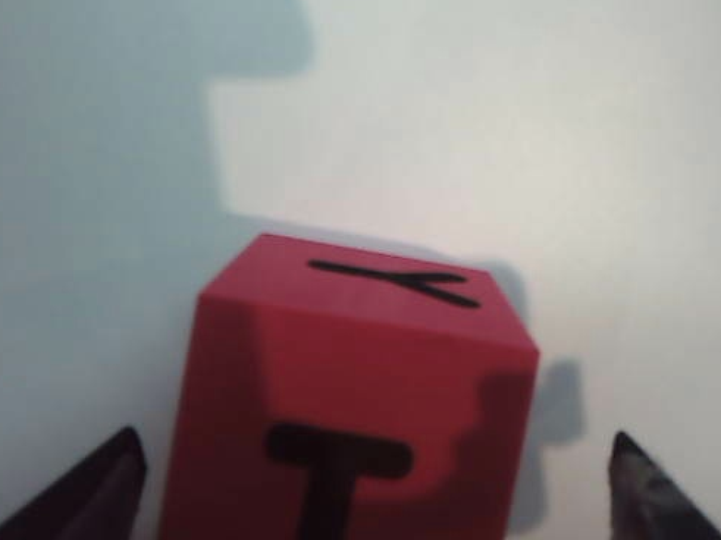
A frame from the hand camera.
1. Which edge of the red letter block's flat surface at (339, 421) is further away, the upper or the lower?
Lower.
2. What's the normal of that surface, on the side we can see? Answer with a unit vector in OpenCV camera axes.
(0.04, 0.16, -0.99)
